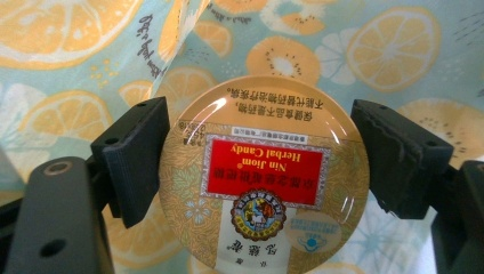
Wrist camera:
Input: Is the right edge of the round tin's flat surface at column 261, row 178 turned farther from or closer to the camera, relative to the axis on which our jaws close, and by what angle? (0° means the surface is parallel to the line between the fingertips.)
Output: closer by 2 deg
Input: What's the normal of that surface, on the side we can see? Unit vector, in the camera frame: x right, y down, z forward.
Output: x=-0.04, y=0.02, z=-1.00
